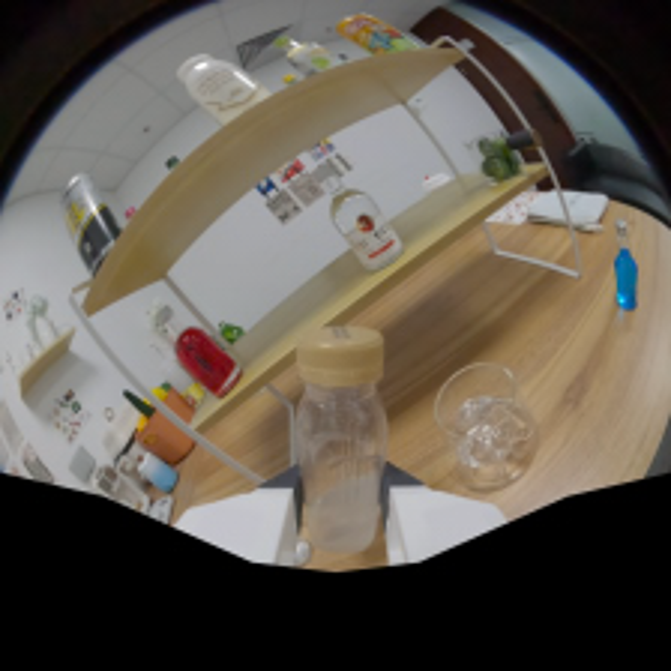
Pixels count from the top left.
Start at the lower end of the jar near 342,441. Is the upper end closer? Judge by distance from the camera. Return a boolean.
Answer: true
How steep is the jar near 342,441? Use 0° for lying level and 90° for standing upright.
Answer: 50°
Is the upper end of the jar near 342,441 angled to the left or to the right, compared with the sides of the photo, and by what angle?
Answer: 2° to the left
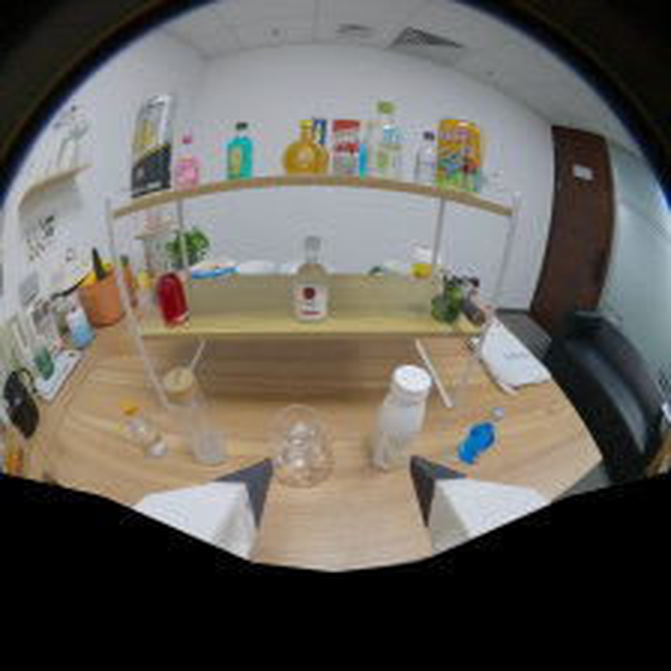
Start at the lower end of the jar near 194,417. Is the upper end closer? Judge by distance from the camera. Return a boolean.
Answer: true
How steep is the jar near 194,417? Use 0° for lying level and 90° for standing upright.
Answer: 87°
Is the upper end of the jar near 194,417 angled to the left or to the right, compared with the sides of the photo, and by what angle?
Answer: 25° to the left
